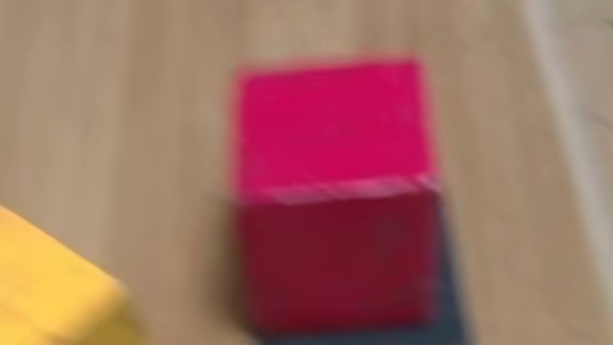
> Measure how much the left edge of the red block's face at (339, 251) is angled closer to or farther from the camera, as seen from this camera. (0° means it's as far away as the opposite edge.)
4 degrees closer
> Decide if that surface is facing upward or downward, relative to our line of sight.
Down
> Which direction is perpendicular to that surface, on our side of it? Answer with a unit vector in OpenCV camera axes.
x=0.03, y=0.61, z=-0.79
